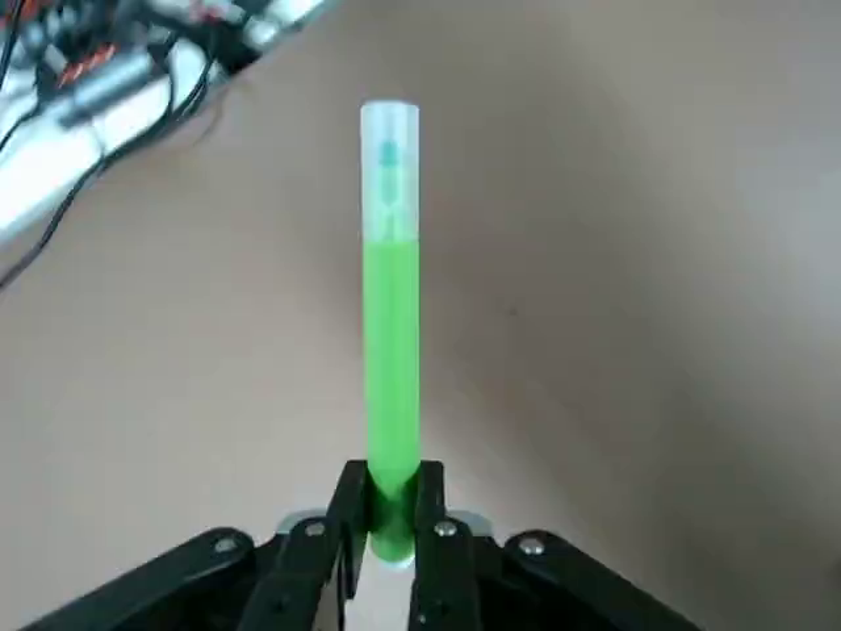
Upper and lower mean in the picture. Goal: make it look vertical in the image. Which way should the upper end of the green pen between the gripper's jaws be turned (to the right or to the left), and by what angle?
0 deg
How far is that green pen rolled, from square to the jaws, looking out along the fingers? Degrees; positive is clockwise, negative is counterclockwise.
1
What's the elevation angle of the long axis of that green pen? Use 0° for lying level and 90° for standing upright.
11 deg
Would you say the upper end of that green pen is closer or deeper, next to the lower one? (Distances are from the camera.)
Closer
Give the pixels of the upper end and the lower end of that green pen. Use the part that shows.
(391, 101) and (392, 563)
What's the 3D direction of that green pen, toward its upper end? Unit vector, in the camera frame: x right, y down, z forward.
x=0.01, y=-0.99, z=-0.14
